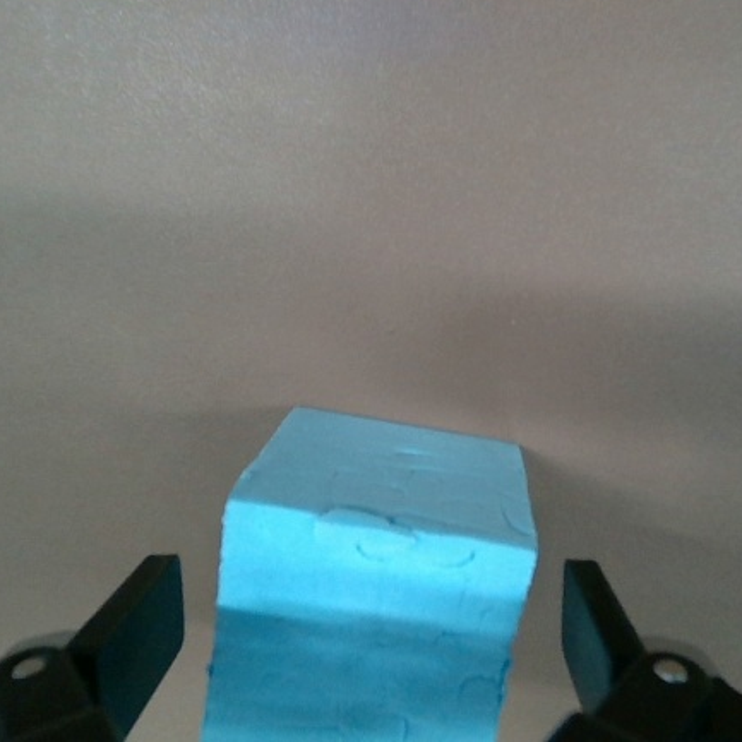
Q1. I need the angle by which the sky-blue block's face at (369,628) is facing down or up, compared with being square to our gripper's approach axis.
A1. down by 3°

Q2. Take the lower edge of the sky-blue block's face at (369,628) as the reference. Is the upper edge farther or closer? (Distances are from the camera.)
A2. closer

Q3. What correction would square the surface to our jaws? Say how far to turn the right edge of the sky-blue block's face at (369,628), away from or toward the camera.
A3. turn it away from the camera by 2°

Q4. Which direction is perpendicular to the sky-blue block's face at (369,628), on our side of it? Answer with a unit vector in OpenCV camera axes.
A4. x=-0.10, y=0.22, z=-0.97

